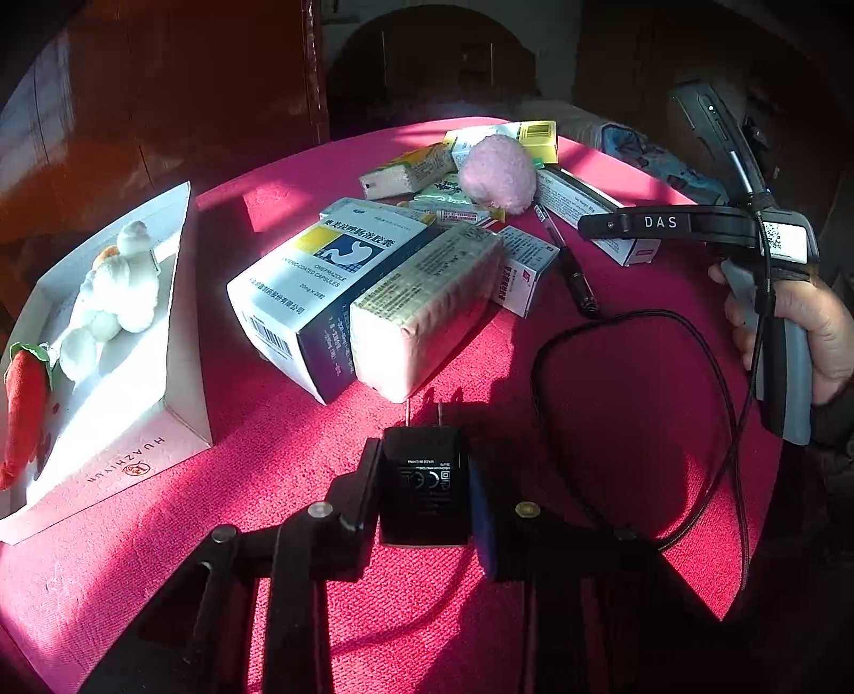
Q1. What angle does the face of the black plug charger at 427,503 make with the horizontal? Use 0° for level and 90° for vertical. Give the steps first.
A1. Normal (right, down, forward): x=-0.01, y=-0.14, z=-0.99
Up: x=0.01, y=-0.63, z=-0.78
Result: 31 deg

